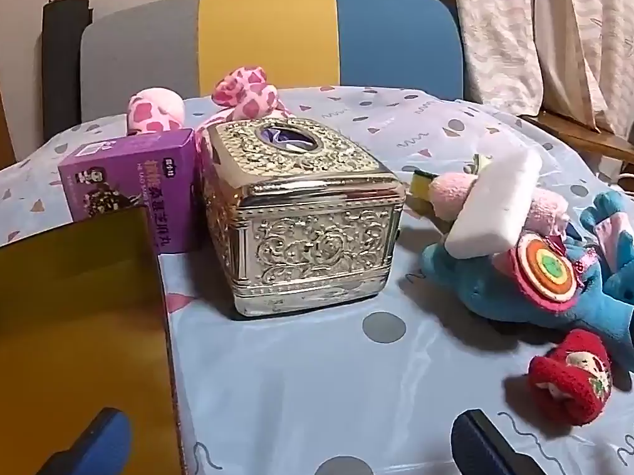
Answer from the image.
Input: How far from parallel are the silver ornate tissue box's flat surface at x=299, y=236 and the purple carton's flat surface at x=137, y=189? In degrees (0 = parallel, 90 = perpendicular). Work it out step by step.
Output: Normal (right, down, forward): [0.35, 0.46, -0.82]
Other normal: [0.14, 0.49, -0.86]
Result: 12 degrees
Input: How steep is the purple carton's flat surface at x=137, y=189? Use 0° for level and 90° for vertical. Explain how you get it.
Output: Normal (right, down, forward): [0.14, 0.49, -0.86]
Up: [0.03, -0.86, -0.51]
Result: 89 degrees
